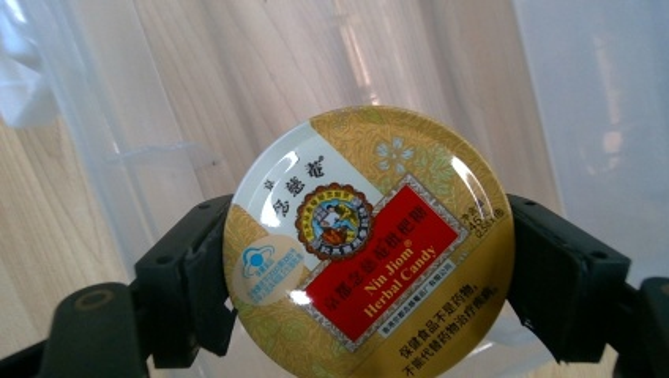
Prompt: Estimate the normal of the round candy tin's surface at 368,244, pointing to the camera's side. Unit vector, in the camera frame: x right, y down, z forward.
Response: [0.01, 0.05, -1.00]

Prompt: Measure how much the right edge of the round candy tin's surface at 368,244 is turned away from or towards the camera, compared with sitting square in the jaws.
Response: 0°

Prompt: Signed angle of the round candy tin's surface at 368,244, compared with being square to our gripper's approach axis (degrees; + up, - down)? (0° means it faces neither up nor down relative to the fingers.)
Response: 15

